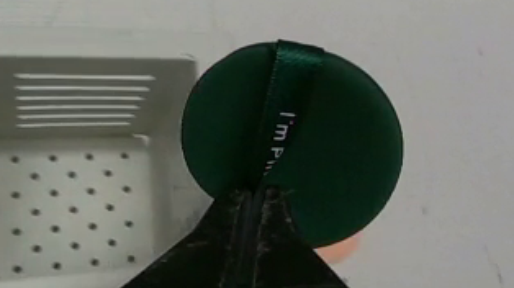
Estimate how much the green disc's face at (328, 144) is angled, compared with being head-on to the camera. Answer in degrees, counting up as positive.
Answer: -20
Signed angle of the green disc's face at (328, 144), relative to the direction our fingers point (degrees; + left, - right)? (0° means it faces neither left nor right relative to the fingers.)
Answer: -7
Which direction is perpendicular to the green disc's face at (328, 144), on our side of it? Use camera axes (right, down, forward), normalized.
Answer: x=0.06, y=0.33, z=-0.94
